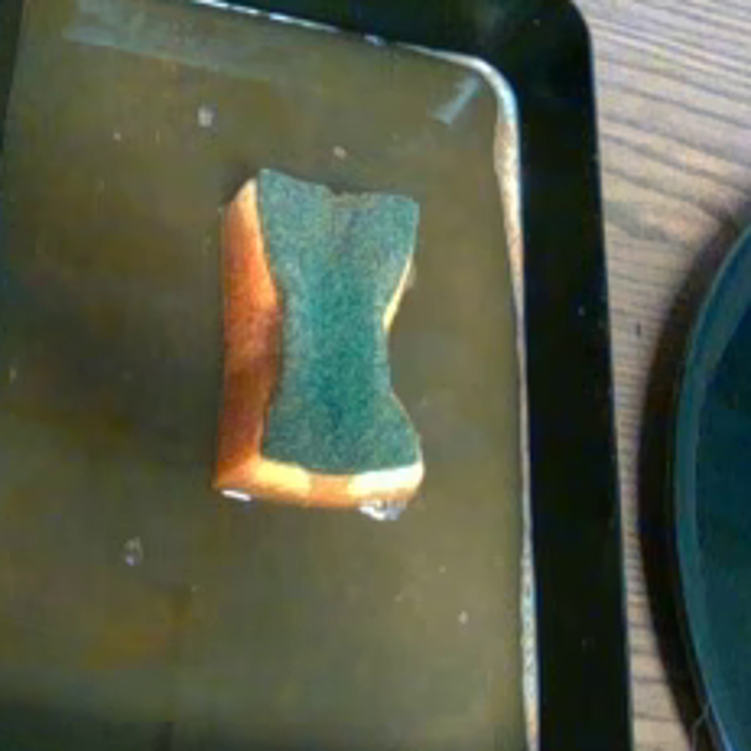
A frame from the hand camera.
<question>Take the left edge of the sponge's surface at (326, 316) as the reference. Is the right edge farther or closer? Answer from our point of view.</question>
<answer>farther</answer>
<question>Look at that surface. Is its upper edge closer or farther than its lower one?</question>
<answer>farther</answer>
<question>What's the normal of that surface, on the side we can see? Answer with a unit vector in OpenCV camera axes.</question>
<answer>(0.34, -0.40, -0.85)</answer>
